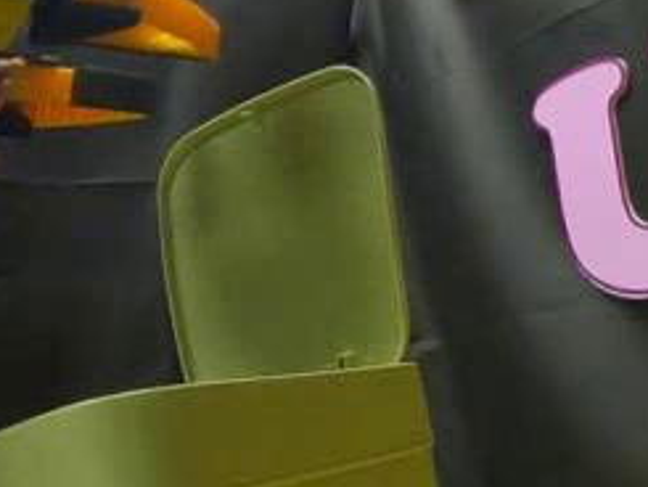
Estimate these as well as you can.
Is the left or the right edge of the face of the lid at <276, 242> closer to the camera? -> Right
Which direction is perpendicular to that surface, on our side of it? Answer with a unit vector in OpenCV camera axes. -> (-0.61, -0.04, -0.80)
